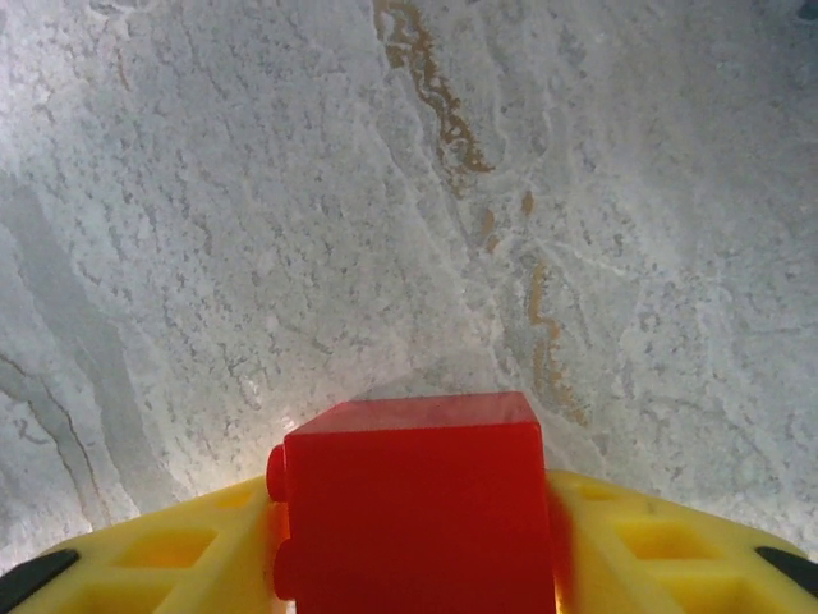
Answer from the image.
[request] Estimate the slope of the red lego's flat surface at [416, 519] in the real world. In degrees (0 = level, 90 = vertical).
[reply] 3 deg
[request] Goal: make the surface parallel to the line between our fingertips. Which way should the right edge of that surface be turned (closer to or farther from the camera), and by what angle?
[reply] turn it 5 deg farther from the camera
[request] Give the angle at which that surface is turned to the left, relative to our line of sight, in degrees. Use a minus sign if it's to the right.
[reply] 6
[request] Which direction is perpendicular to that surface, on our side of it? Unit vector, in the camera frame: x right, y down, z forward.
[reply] (-0.10, 0.00, -0.99)
